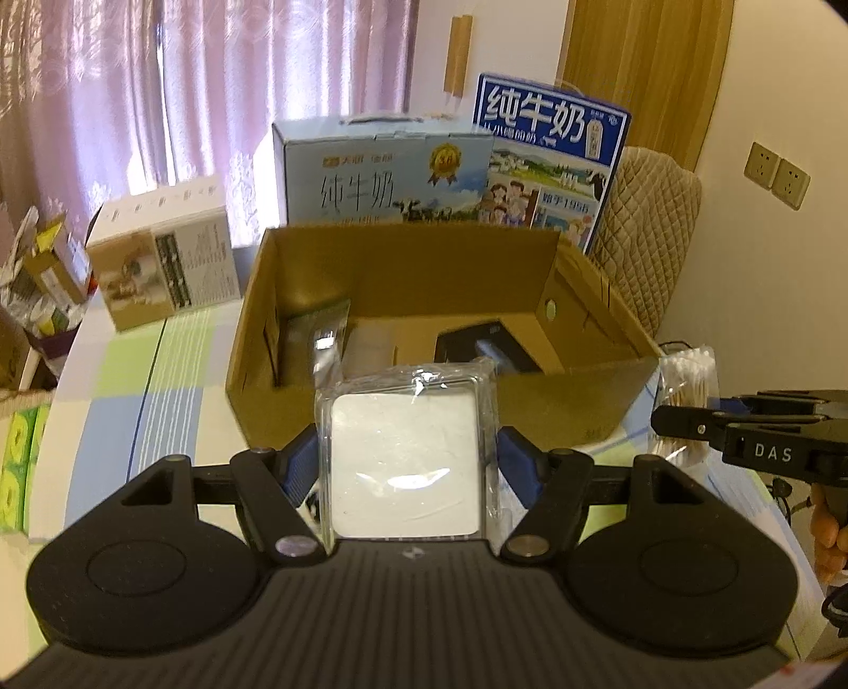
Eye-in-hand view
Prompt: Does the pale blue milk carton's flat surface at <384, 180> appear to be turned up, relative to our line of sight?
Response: Nope

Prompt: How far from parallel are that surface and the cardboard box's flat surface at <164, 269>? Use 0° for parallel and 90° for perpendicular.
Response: 4°

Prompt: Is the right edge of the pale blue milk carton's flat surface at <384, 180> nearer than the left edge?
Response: Nope

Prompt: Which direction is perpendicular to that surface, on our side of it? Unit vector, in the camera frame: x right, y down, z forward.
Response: (0.43, 0.66, -0.61)

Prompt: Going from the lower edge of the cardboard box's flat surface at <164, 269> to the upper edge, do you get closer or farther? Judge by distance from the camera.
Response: Closer

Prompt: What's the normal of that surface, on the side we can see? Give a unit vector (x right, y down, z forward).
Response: (0.49, 0.65, -0.58)

